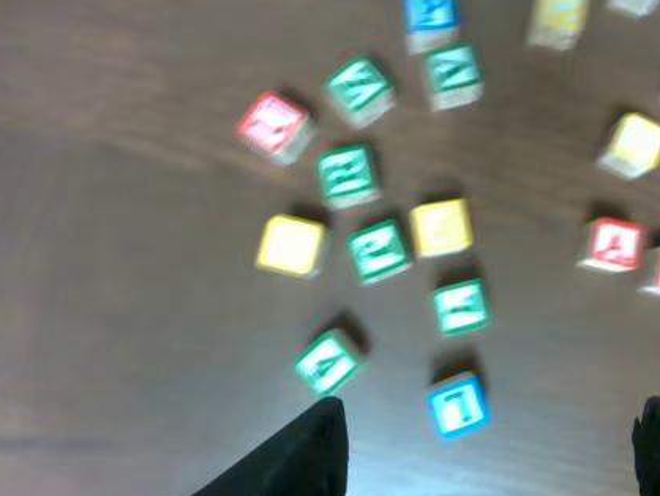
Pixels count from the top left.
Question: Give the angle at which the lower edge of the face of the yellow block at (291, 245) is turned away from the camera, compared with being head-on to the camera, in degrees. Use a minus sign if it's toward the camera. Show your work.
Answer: Normal (right, down, forward): (-0.19, -0.08, -0.98)
Result: -5

